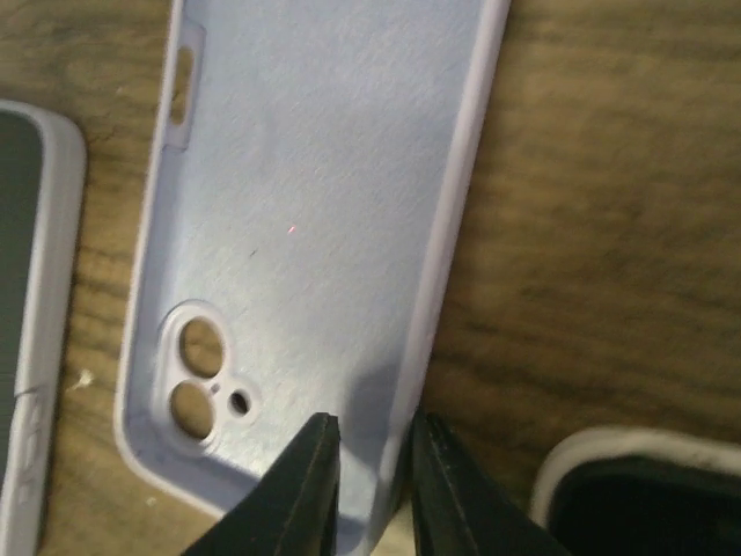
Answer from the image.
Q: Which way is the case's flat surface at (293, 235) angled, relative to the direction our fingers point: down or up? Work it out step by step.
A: Normal (right, down, forward): (-0.37, 0.02, -0.93)
Fingers: (0.01, -0.42, 0.91)
Result: Up
